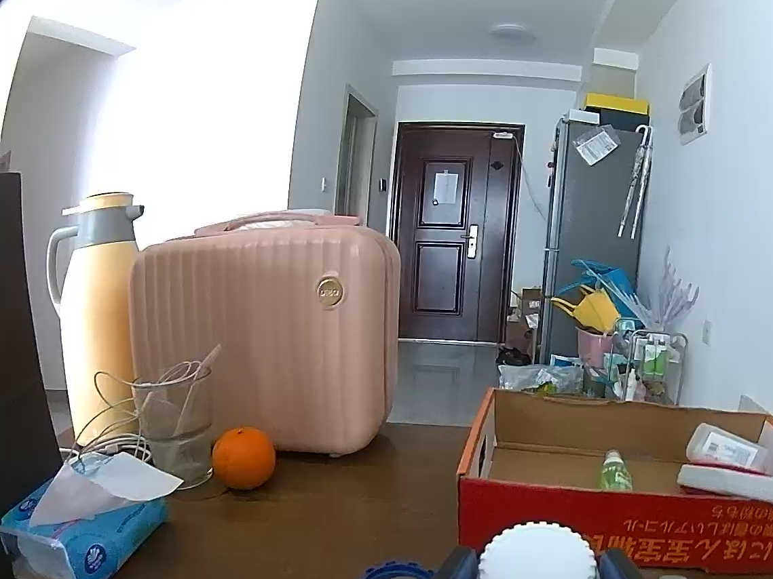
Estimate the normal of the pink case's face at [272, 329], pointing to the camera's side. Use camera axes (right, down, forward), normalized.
[-0.17, 0.09, -0.98]
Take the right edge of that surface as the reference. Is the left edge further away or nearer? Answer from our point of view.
Further away.
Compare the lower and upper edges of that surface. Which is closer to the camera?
The upper edge.
